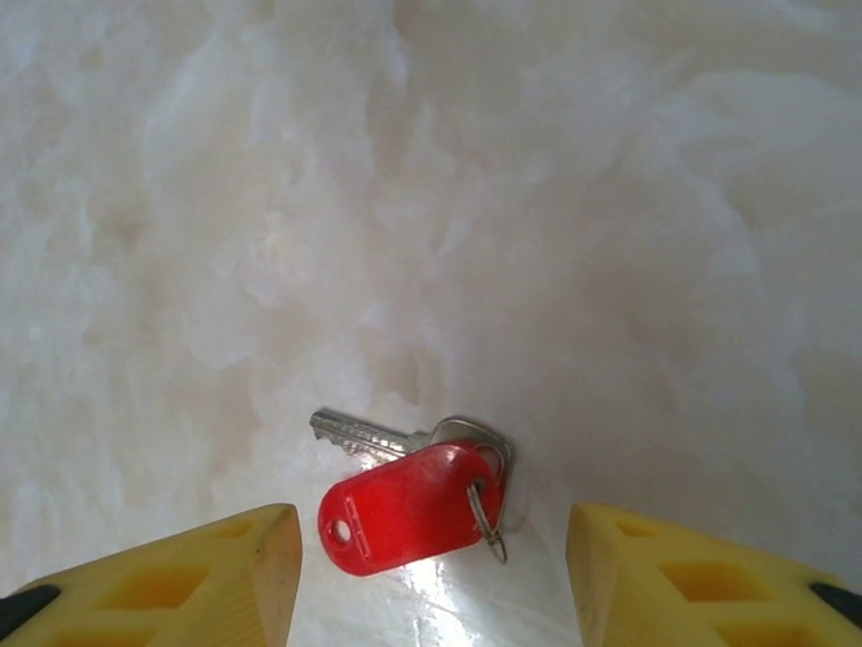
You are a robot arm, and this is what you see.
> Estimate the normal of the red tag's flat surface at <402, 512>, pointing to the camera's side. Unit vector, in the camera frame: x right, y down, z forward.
[-0.42, -0.04, -0.91]
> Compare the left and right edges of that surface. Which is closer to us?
The right edge.
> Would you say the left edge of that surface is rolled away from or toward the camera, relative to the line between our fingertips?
Away from the camera.
